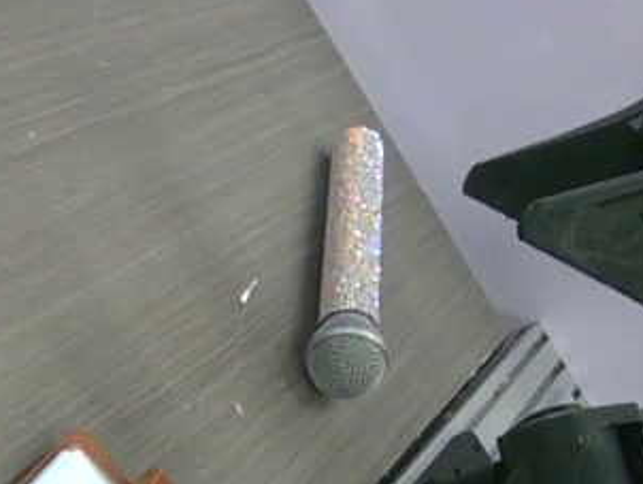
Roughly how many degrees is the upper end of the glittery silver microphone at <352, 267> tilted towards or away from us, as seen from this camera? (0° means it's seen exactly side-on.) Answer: away by 50 deg
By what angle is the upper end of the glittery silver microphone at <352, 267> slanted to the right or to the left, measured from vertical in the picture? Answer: right by 3 deg
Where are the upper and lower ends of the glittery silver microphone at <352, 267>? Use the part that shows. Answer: <359, 129> and <344, 398>
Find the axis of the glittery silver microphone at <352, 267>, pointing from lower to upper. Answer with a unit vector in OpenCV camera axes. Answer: (0.04, -0.63, 0.77)
